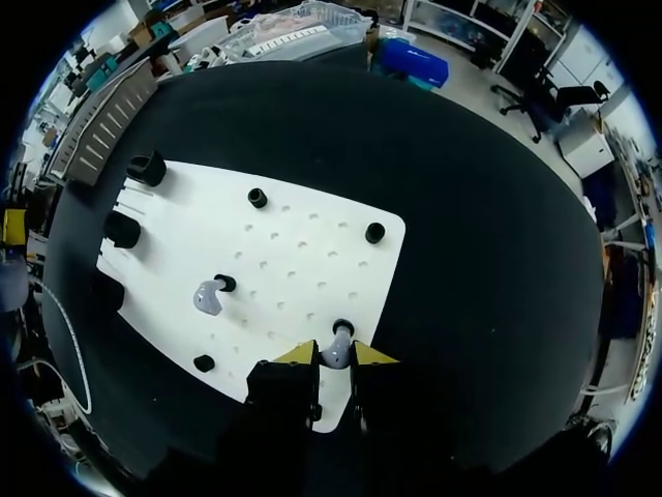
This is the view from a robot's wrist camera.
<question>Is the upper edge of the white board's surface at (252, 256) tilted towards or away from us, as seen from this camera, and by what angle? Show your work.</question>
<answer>Normal (right, down, forward): [-0.02, -0.21, -0.98]
Result: Away from us by 11°</answer>
